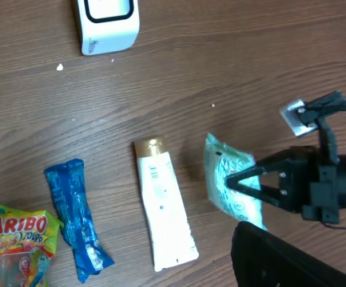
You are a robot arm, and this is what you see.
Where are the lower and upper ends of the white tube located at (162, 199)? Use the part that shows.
(179, 268) and (146, 138)
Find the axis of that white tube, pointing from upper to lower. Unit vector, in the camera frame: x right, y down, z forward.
x=0.23, y=0.95, z=0.19
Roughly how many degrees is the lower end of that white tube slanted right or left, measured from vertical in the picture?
14 deg right
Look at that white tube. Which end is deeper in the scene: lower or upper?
Lower
